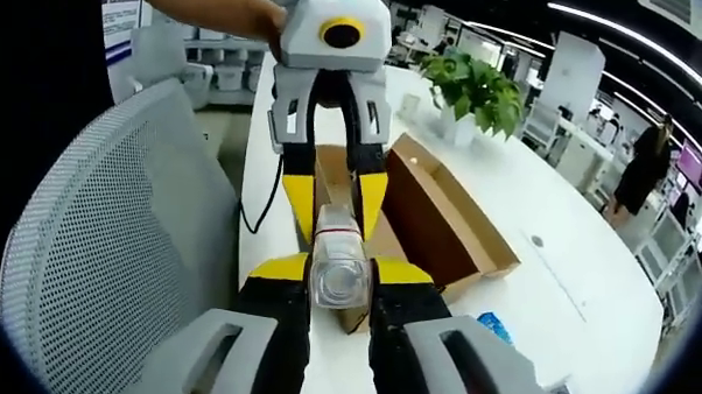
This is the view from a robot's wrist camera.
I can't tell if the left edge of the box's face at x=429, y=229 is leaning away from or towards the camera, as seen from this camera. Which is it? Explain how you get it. Normal (right, down, forward): [-0.90, -0.07, -0.44]
Result: away from the camera
